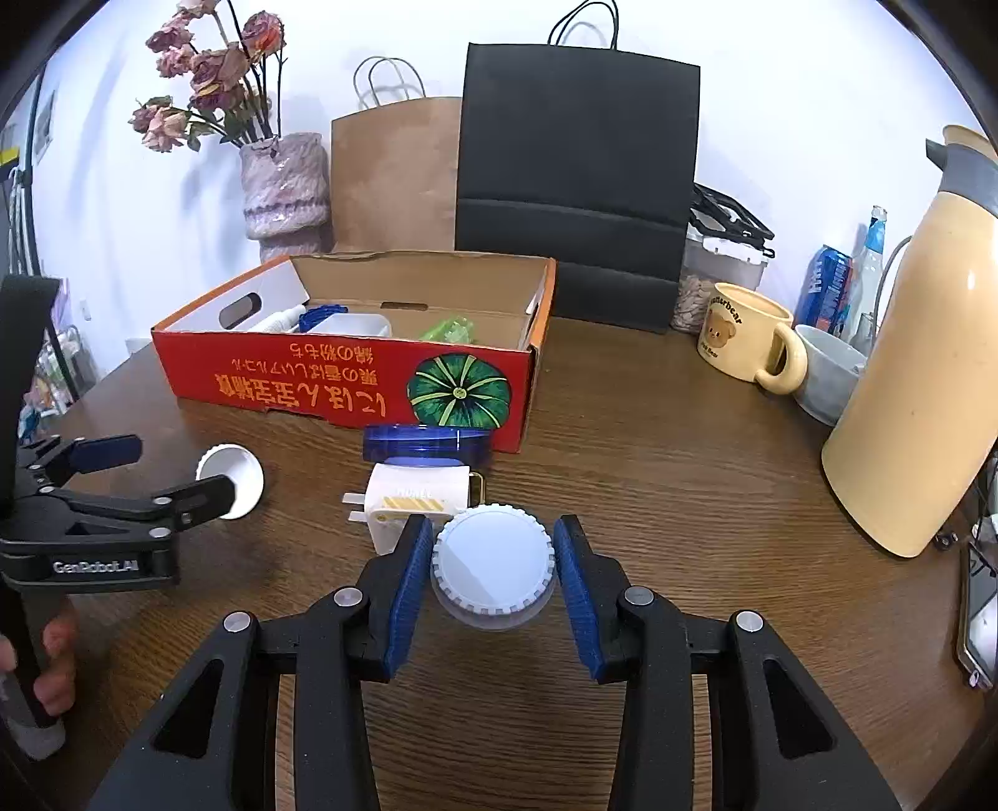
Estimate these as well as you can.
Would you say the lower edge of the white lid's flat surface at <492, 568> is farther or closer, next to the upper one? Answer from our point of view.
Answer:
Closer
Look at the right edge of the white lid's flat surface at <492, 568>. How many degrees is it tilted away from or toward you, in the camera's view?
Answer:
Toward by 2°
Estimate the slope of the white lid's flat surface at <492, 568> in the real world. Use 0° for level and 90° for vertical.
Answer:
14°
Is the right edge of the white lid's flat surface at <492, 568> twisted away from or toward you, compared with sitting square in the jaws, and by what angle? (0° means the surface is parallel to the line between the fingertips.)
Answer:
Toward by 2°
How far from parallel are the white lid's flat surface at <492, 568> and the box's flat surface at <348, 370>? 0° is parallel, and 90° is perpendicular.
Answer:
79°
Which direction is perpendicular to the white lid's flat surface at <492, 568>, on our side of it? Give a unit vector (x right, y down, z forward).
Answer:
x=-0.01, y=-0.66, z=-0.75
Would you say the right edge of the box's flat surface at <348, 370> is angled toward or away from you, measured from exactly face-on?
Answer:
Toward
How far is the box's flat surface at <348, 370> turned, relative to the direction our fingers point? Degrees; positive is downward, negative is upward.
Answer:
25
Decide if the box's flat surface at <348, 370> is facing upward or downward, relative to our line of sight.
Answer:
Down
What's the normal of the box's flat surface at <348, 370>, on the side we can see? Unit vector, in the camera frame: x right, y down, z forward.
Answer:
x=-0.16, y=0.60, z=-0.78
